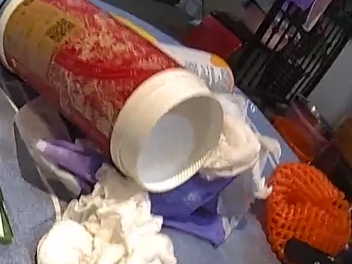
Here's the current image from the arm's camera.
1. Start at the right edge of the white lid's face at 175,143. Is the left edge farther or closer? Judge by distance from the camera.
Closer
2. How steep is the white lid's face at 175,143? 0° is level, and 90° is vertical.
69 degrees
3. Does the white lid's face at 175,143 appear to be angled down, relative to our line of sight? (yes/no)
Yes
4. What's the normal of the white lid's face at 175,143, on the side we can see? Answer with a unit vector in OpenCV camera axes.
[0.64, 0.40, -0.66]
